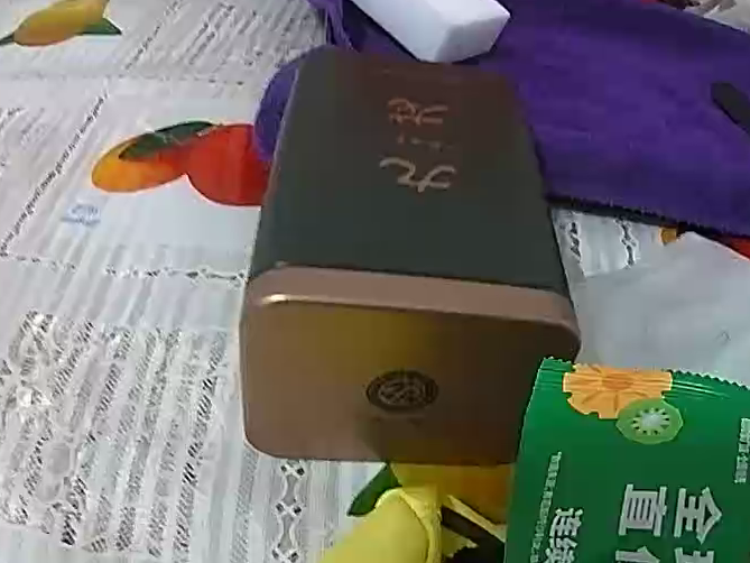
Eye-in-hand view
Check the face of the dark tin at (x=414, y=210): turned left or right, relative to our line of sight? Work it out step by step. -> Normal (right, down, forward): x=0.12, y=-0.70, z=-0.71
Result: right
